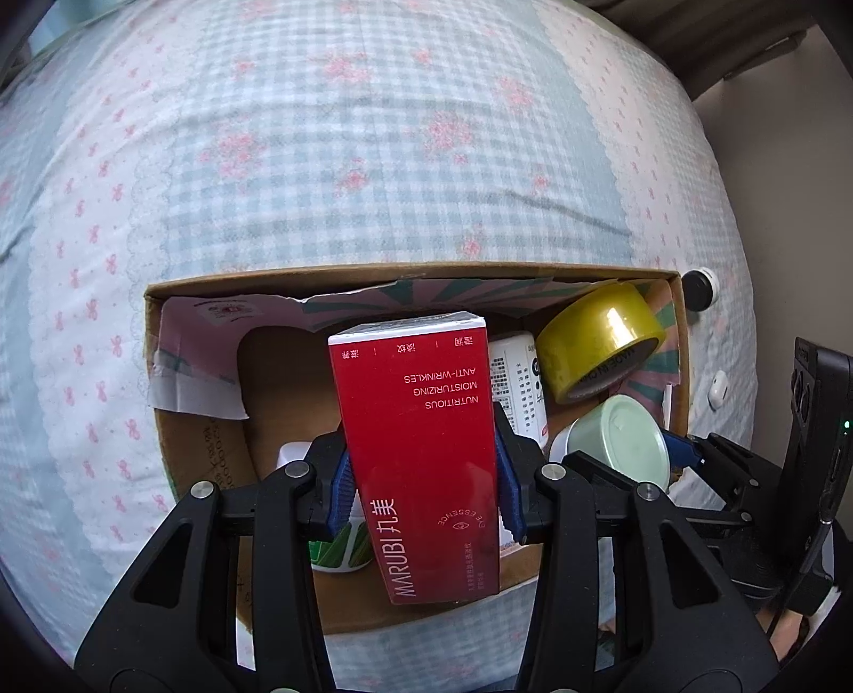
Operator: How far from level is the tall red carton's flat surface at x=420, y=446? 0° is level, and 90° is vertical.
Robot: 16°
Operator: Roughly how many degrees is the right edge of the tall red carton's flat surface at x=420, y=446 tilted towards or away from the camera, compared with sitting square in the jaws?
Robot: 1° away
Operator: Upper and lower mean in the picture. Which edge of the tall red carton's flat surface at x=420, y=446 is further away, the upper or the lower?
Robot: lower
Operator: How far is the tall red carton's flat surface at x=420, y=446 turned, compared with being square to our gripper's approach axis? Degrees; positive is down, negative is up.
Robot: -12
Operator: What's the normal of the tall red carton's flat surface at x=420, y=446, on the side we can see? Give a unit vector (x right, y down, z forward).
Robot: x=0.03, y=0.11, z=-0.99
